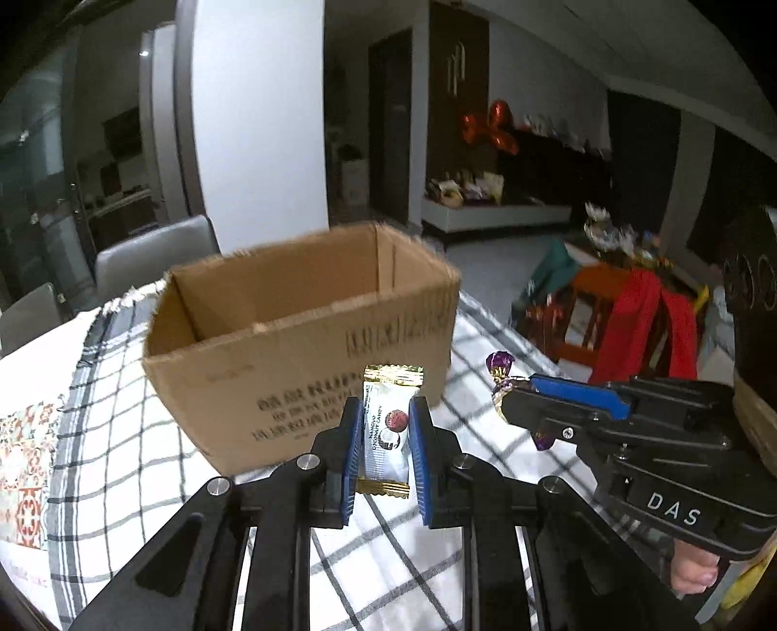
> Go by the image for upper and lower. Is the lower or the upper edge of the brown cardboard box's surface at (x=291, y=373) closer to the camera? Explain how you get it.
Normal (right, down, forward): x=0.44, y=0.53, z=-0.73
Result: The upper edge
